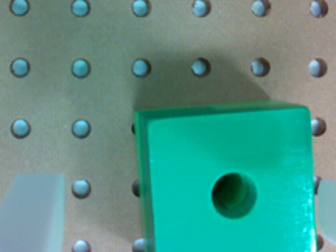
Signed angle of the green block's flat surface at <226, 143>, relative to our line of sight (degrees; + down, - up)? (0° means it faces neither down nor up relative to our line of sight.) 12
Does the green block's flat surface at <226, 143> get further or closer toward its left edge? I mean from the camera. Closer
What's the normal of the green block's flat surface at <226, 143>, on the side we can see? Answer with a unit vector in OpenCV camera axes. [0.22, 0.16, -0.96]
